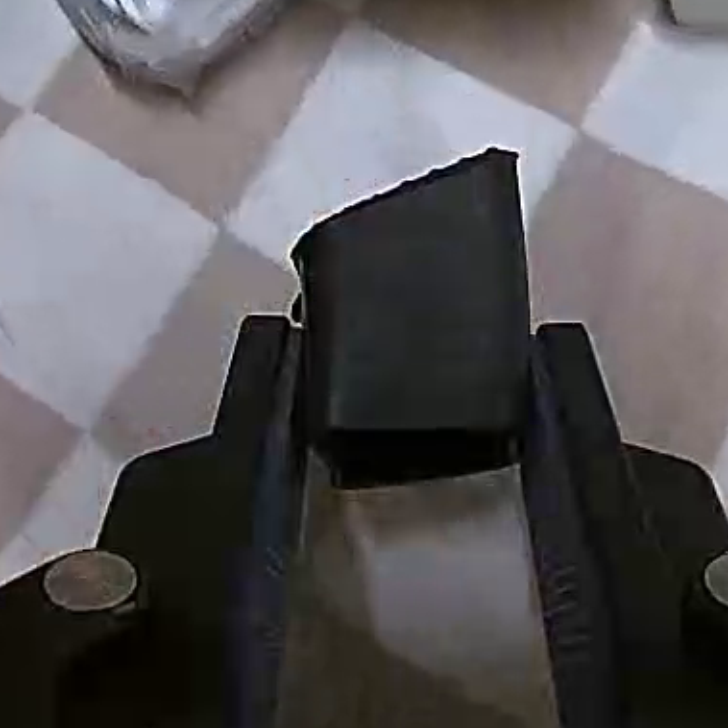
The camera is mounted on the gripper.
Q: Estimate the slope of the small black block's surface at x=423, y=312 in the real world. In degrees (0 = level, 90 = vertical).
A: 22 deg
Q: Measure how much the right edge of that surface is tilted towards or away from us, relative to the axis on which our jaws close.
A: 1 deg away from us
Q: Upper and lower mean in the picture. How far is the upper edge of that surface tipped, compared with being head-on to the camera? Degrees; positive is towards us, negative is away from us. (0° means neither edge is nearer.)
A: -25
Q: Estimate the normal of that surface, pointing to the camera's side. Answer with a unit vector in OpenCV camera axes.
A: (-0.02, -0.38, -0.92)
